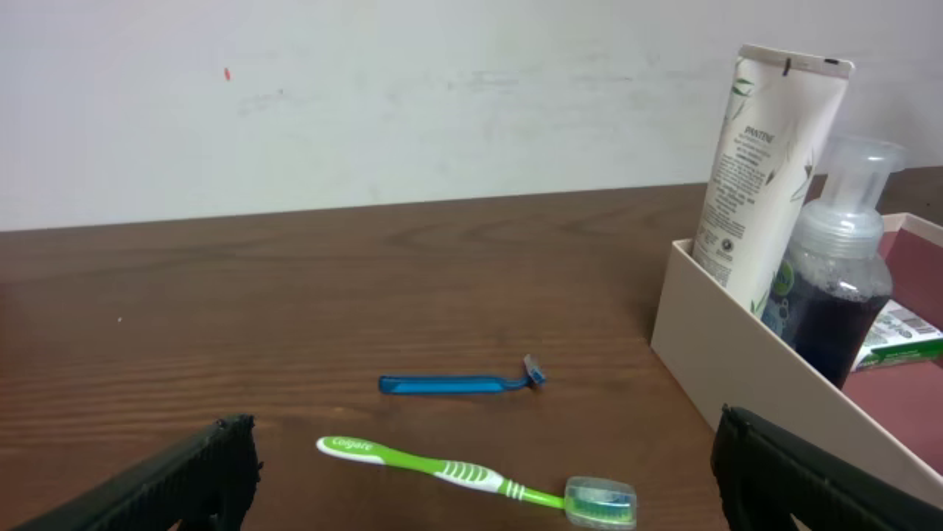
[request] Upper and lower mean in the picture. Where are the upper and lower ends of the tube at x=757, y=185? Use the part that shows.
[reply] x=794, y=45 and x=723, y=308
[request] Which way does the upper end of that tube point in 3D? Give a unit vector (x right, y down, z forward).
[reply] (0.02, -0.91, -0.42)
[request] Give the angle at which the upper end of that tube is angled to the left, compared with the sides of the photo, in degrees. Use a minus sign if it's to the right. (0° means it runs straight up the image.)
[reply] -15
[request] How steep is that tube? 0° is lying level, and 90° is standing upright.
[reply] 83°
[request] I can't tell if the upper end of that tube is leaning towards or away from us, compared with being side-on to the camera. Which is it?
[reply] Towards
